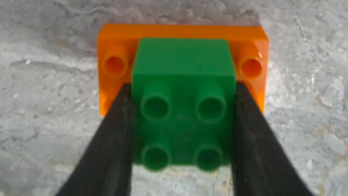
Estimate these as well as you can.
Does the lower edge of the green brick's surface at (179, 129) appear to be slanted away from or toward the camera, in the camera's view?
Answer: away
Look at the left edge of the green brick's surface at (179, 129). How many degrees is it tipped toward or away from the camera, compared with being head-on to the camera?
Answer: away by 4 degrees
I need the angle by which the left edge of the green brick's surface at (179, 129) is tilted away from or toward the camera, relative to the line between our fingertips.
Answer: away by 2 degrees
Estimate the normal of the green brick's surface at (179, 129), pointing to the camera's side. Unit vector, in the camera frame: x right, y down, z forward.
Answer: x=-0.07, y=0.59, z=-0.80
